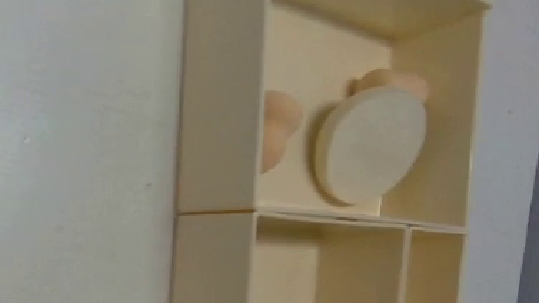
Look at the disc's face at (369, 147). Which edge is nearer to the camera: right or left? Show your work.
Normal (right, down, forward): (0.59, 0.27, -0.76)
Result: Left.
